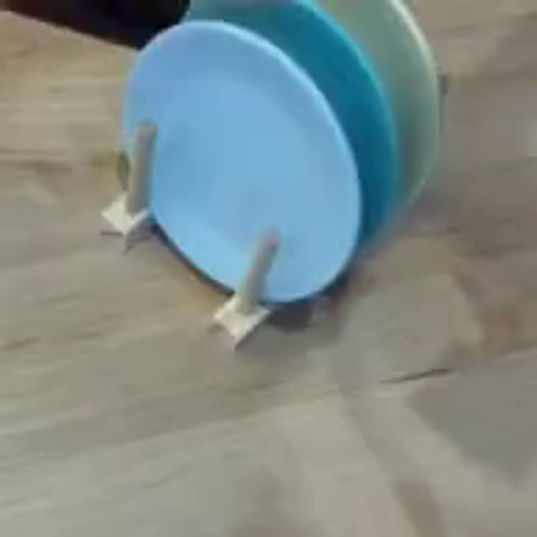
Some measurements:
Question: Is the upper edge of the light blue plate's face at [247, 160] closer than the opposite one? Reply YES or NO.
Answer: YES

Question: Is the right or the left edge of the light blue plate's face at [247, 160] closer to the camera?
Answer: right

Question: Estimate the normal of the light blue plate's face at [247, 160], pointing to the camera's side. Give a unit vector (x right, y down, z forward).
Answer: [-0.57, 0.53, -0.63]

